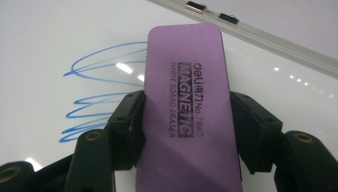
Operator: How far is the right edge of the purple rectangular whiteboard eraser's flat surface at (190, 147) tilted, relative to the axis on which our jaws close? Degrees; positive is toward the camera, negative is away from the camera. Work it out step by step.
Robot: Normal (right, down, forward): (-0.06, -0.34, -0.94)
Line between the fingertips: (1.00, 0.01, 0.01)
Result: 4
